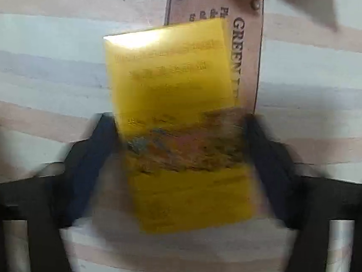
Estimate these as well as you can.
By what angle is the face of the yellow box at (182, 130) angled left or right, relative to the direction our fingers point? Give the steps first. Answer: Normal (right, down, forward): [0.02, 0.24, -0.97]
Fingers: [-0.02, -0.55, 0.84]
Result: 0 degrees
